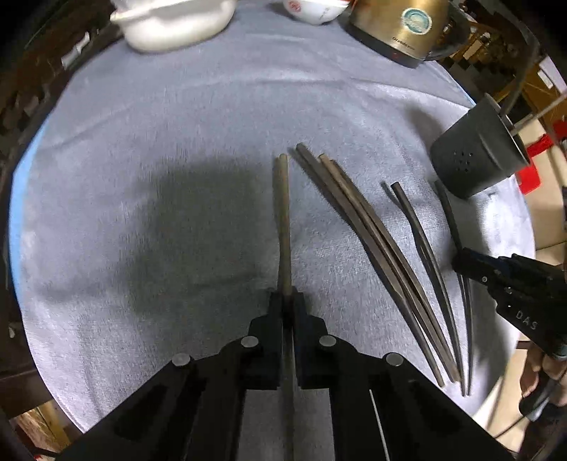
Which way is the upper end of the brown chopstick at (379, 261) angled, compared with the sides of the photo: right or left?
Left.

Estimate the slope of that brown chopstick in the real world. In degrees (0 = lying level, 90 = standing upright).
1°.

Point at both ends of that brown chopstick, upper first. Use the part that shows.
(297, 145) and (441, 387)

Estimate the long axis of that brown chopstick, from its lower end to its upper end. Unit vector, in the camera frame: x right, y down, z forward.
[-0.56, -0.82, 0.12]

